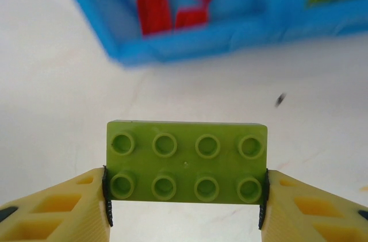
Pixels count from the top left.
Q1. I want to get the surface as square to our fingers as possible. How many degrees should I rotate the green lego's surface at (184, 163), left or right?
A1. Turn it right by 3 degrees

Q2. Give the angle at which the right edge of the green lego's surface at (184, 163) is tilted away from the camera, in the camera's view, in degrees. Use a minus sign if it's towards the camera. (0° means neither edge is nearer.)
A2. -3

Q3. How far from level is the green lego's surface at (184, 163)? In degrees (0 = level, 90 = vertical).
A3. 14 degrees

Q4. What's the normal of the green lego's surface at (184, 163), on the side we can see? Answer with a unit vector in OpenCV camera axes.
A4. x=-0.05, y=0.02, z=-1.00

